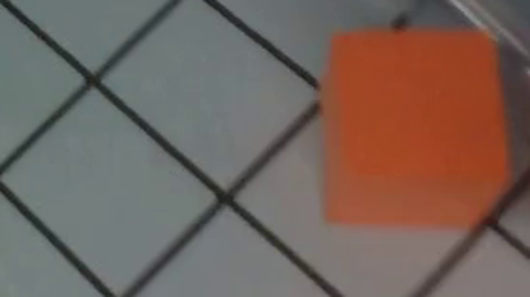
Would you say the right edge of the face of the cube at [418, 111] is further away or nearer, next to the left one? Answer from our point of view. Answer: Further away
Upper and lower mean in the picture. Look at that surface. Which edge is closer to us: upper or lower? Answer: Lower
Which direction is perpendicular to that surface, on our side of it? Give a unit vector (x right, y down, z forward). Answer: [0.08, -0.38, -0.92]
